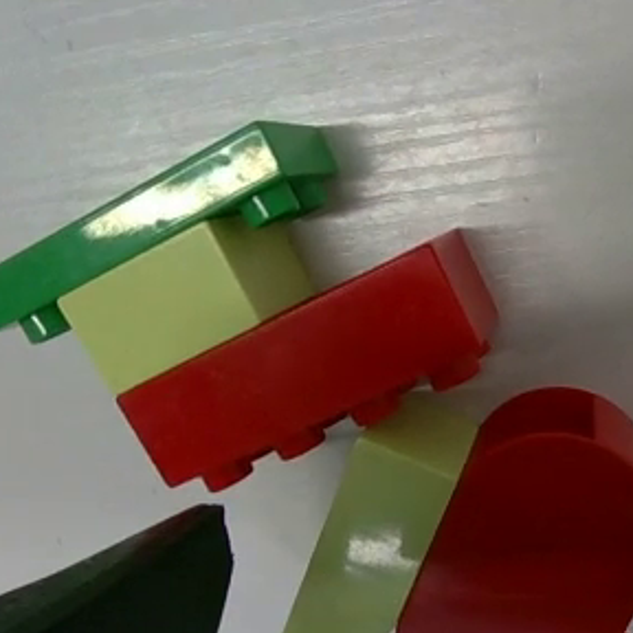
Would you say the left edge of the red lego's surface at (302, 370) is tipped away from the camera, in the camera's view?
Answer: Yes
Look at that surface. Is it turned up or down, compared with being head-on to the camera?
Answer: Down
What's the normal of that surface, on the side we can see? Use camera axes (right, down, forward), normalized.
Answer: (-0.29, 0.17, -0.94)
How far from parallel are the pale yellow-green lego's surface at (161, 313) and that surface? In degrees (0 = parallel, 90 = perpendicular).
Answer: 0 deg
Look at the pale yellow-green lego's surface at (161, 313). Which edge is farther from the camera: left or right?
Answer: Left
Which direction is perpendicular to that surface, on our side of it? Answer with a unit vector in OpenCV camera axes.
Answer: (-0.29, 0.17, -0.94)
